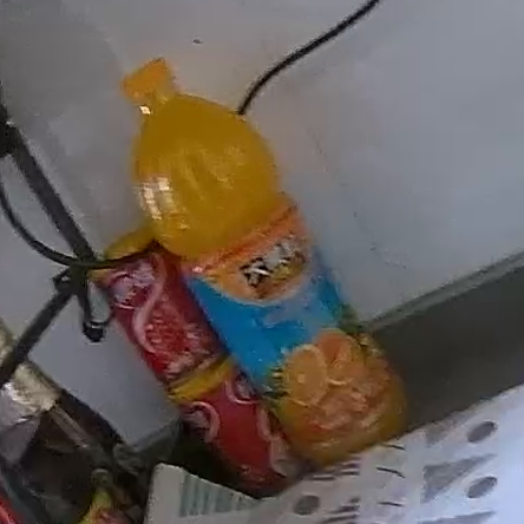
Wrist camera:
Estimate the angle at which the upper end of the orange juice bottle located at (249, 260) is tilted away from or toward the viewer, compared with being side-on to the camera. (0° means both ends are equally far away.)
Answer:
9° toward the viewer.
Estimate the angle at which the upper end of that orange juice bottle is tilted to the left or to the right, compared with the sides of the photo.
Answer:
31° to the left.
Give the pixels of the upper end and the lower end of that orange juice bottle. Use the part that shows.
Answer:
(138, 67) and (372, 451)
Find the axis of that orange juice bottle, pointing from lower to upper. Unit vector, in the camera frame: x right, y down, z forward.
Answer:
[-0.53, -0.83, -0.15]
